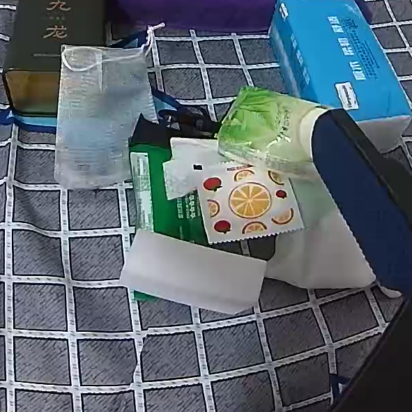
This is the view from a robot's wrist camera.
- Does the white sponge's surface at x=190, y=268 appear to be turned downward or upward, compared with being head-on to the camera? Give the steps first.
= Normal (right, down, forward): [0.19, -0.29, -0.94]
Result: upward
